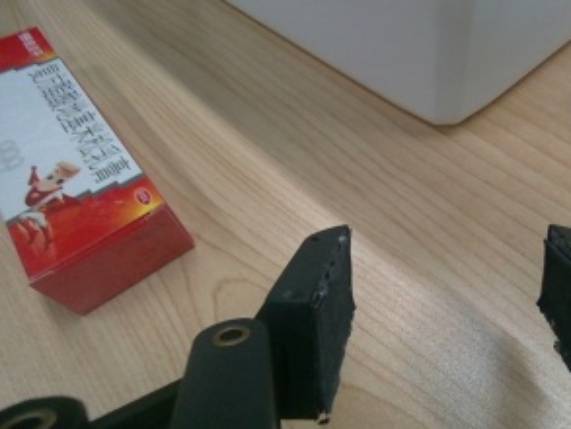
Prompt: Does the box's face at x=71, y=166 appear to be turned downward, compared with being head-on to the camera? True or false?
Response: false

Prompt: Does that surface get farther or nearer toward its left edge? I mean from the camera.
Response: farther

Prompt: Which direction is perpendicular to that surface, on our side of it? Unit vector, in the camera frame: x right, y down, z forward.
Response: x=-0.26, y=-0.60, z=-0.76

